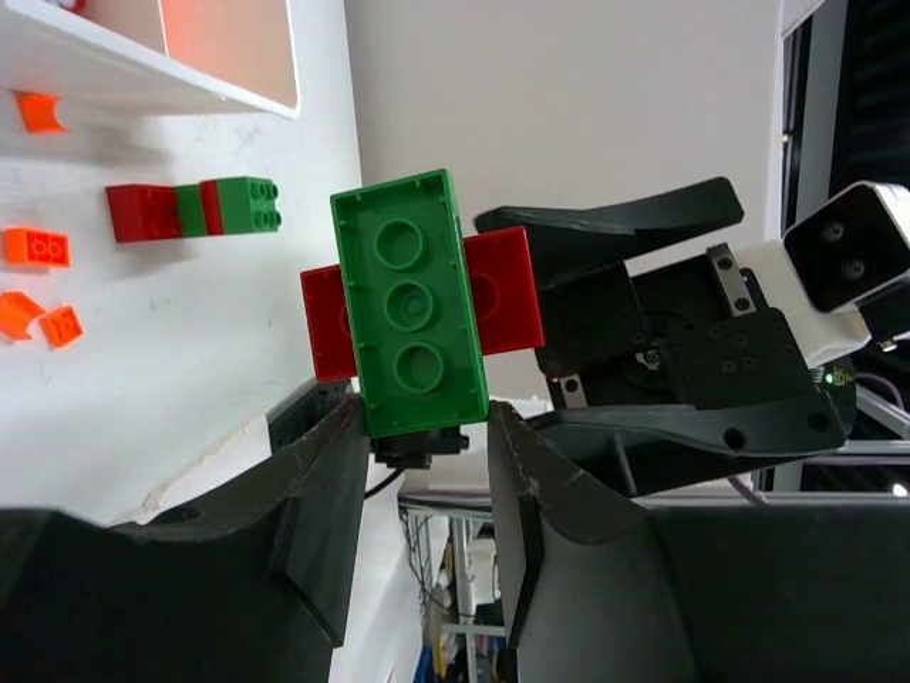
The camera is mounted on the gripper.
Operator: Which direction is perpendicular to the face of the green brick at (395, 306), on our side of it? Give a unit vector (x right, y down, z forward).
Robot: x=-0.17, y=-0.01, z=-0.98
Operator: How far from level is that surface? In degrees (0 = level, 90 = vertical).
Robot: 89 degrees
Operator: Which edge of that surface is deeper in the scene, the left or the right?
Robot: Left
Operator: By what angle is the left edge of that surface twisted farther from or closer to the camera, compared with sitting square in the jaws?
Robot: Farther by 10 degrees
